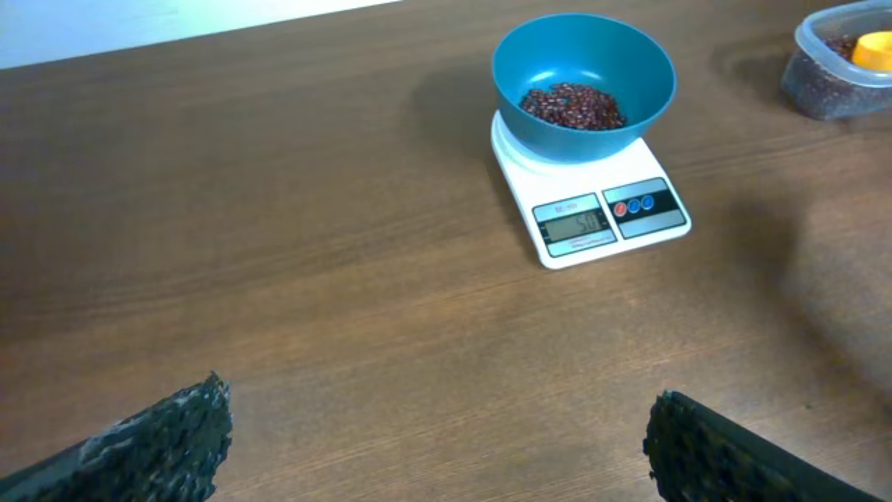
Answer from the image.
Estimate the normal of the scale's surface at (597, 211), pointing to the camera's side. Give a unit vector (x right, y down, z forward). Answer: x=0.01, y=-0.42, z=-0.91
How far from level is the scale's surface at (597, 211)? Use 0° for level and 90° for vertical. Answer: 6 degrees
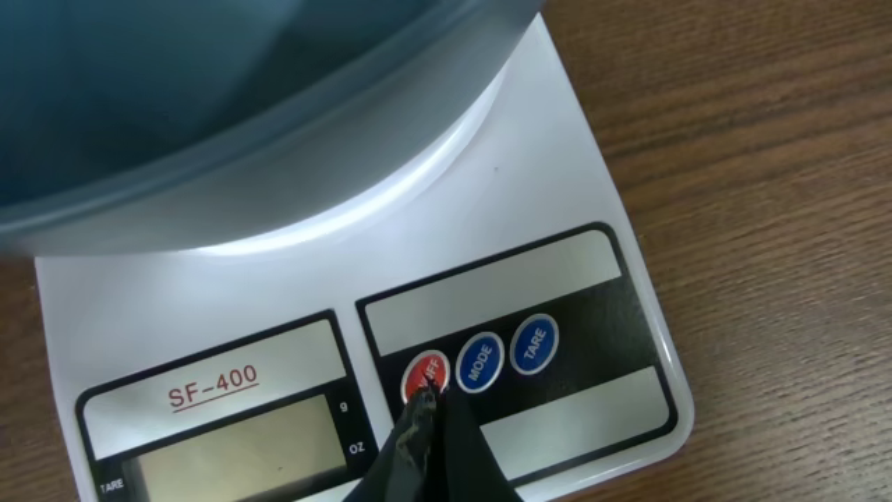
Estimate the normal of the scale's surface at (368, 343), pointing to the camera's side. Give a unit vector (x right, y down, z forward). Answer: x=-0.01, y=-0.12, z=-0.99
